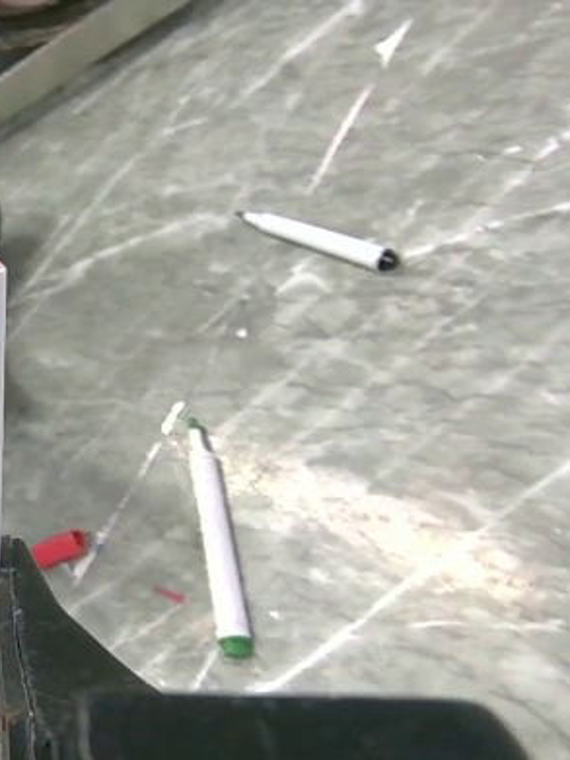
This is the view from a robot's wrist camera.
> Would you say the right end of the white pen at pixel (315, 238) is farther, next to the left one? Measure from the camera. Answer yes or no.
no
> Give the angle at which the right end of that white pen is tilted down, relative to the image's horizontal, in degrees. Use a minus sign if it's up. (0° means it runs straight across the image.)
17
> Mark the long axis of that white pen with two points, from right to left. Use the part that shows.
(399, 265) and (235, 213)
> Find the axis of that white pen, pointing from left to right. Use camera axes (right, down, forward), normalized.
x=0.74, y=0.40, z=-0.55
